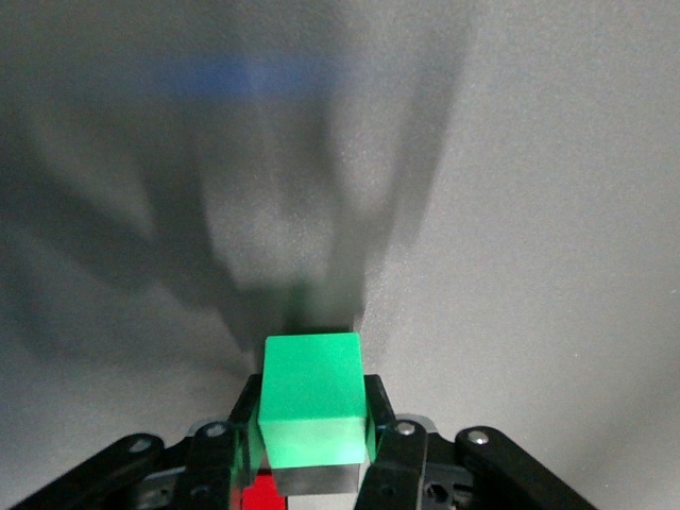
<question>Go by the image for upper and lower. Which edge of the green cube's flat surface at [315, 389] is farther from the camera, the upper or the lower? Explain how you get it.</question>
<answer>Normal (right, down, forward): x=-0.02, y=-0.76, z=-0.65
Result: The upper edge.</answer>
